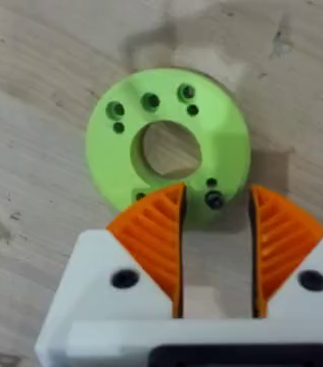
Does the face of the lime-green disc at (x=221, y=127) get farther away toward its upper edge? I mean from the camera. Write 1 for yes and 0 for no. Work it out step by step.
Normal (right, down, forward): (-0.19, 0.31, -0.93)
Result: 0
